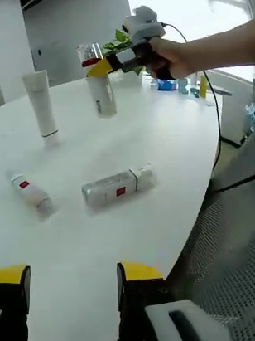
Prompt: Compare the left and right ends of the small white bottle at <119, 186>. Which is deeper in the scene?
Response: right

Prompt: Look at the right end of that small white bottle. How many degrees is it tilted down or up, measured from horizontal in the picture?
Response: up by 19 degrees

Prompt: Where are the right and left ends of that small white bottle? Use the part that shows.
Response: <153, 174> and <84, 197>

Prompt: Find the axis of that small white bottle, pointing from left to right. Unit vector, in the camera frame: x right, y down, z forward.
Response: [0.86, -0.27, 0.43]

